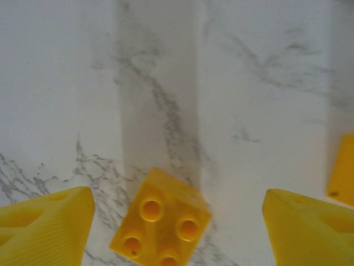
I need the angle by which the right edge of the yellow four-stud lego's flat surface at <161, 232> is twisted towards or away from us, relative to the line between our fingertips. away by 5°
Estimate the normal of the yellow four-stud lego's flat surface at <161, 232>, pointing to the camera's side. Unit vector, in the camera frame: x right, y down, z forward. x=0.08, y=-0.12, z=-0.99
